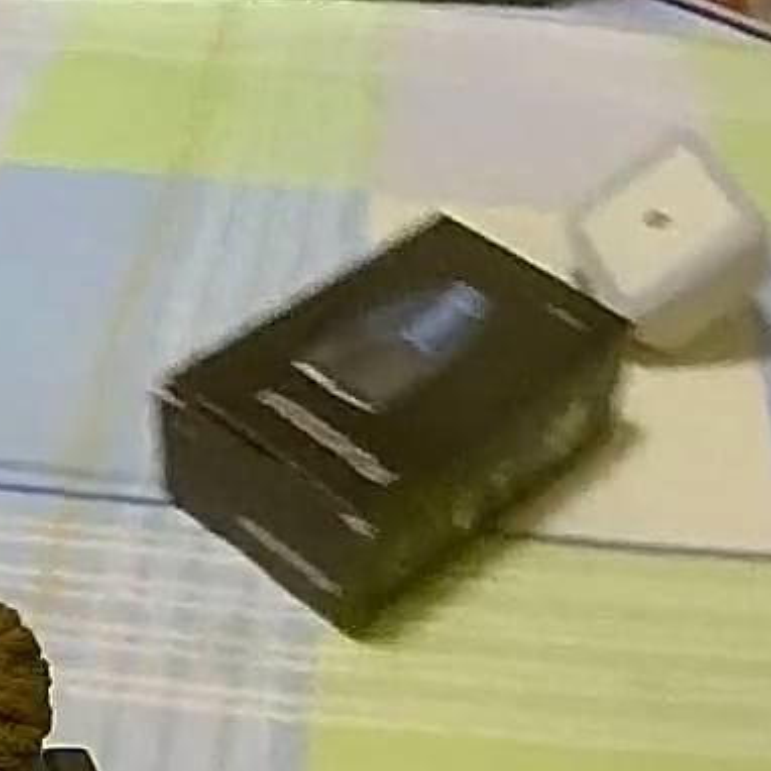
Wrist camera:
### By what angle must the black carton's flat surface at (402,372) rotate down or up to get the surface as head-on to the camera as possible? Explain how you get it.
Normal (right, down, forward): (0.12, -0.75, -0.65)
Result: Turn it 50 deg down

